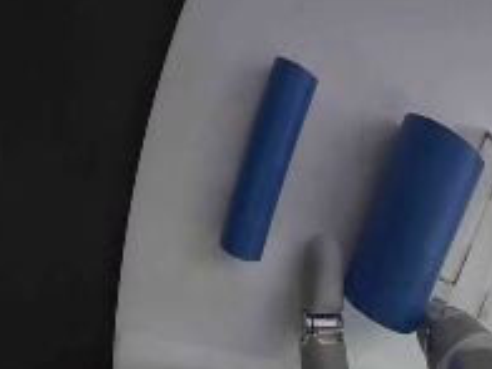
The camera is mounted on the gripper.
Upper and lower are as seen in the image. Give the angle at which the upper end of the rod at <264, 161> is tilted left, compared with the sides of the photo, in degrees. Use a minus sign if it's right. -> -17
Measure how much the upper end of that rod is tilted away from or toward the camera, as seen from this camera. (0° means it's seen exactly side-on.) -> toward by 4 degrees
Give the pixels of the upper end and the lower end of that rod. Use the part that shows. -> <298, 64> and <237, 259>
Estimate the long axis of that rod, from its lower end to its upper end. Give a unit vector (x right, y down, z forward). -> [0.33, -0.94, -0.13]
